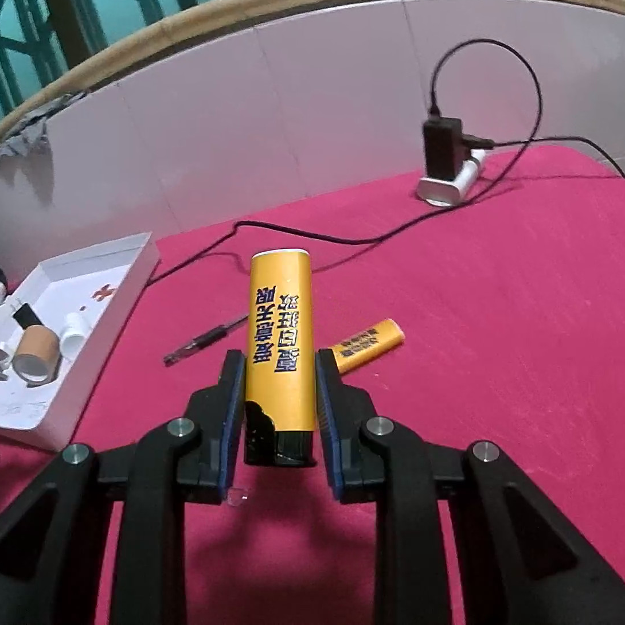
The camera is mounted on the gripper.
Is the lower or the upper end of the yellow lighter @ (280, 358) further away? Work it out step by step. Ends: upper (280, 249); lower (279, 466)
Axis, lower to upper (right, down, forward): (-0.04, -0.92, 0.40)
Result: Upper
